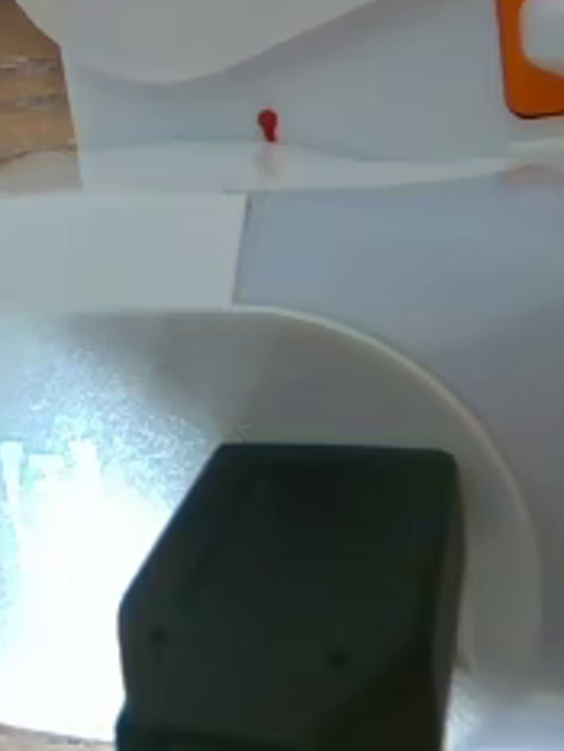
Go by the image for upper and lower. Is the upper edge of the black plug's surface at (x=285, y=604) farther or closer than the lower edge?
Farther
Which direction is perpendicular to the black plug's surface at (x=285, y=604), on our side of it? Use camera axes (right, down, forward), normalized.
x=-0.05, y=-0.94, z=-0.35
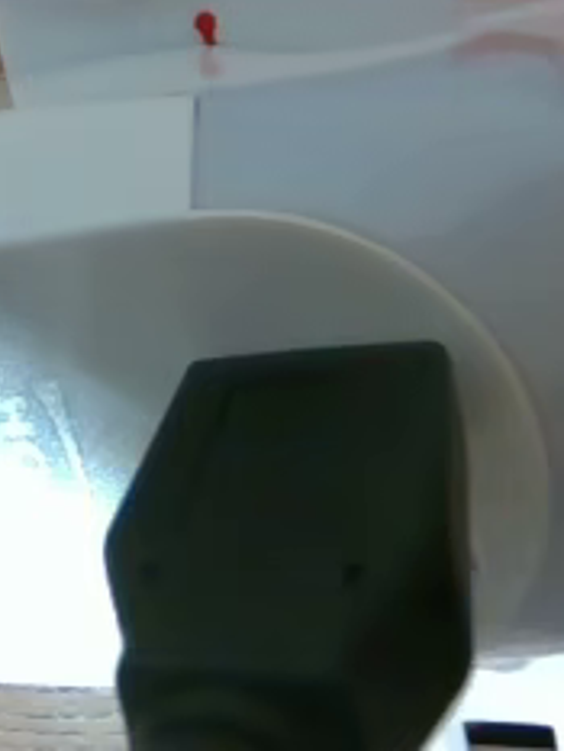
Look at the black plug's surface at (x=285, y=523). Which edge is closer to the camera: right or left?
Right
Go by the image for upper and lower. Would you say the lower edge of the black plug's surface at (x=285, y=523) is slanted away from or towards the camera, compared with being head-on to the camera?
Towards
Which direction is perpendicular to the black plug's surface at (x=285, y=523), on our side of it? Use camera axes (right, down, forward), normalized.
x=-0.13, y=-0.90, z=-0.42
